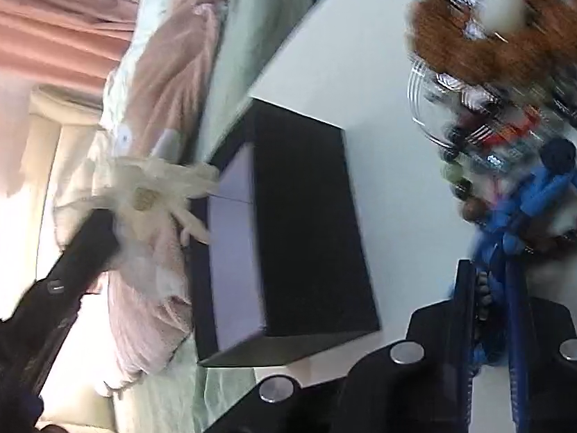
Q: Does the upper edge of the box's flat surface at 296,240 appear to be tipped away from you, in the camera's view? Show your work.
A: Normal (right, down, forward): (0.47, -0.41, -0.78)
Result: Yep
